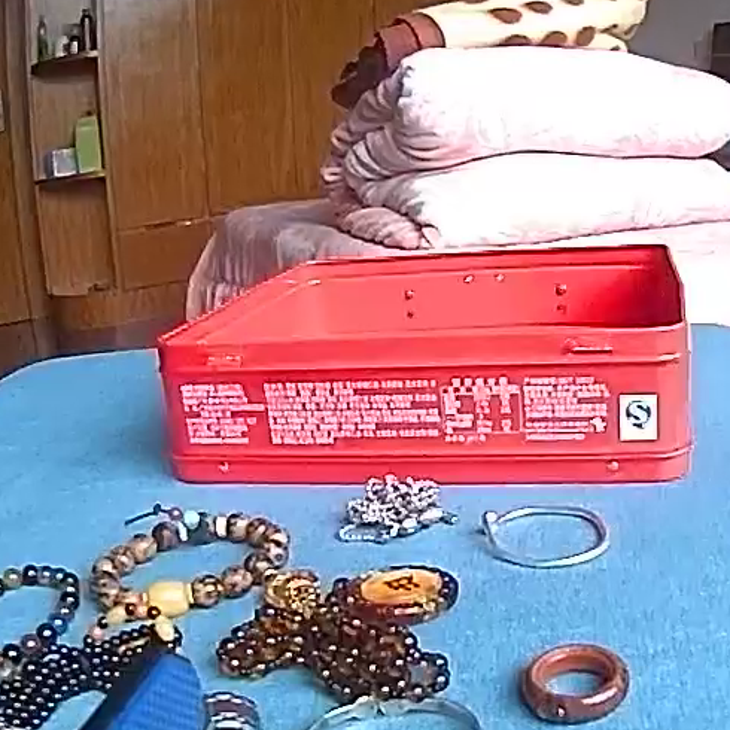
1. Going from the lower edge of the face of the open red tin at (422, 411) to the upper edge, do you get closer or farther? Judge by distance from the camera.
Closer.
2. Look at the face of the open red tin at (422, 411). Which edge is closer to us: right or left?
Right.
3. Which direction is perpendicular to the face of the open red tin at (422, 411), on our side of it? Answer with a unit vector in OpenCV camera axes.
[-0.28, 0.25, -0.93]
